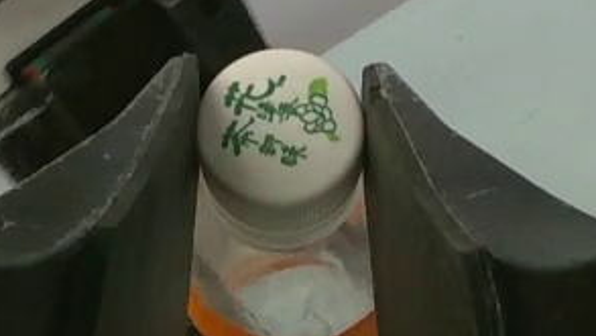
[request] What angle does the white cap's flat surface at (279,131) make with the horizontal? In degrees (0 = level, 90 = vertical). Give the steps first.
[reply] Normal (right, down, forward): (-0.15, -0.13, -0.98)
Up: (-0.39, -0.61, -0.69)
Result: 36°
